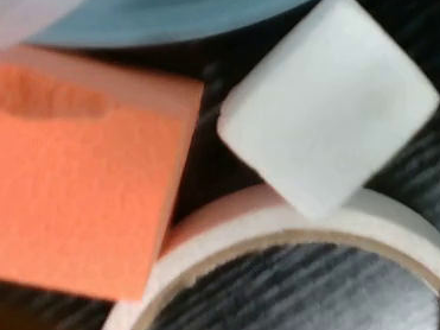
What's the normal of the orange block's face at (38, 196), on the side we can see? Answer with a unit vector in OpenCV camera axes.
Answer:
[-0.04, 0.22, -0.97]
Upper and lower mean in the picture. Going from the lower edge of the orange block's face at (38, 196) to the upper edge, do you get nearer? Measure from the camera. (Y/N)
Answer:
Y
